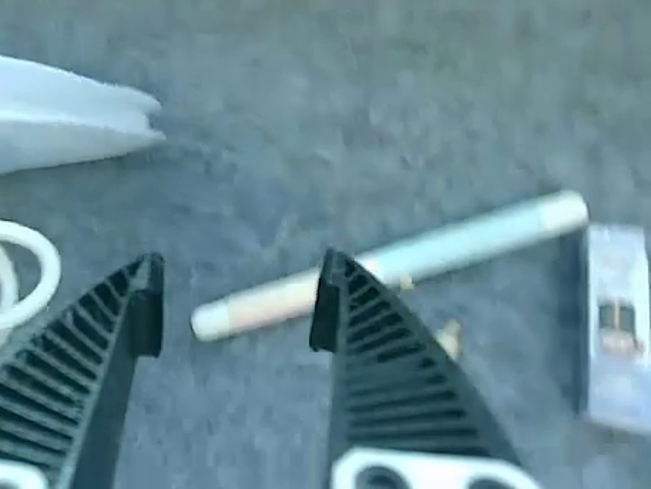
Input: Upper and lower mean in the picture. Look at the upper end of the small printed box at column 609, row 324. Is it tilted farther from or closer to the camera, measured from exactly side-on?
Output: Farther from the camera
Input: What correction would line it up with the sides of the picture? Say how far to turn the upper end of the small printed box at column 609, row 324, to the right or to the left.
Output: 0°
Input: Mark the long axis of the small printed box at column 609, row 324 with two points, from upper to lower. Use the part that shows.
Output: column 609, row 226 and column 609, row 428
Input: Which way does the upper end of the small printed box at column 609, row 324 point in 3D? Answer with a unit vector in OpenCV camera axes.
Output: [0.17, -0.95, 0.28]
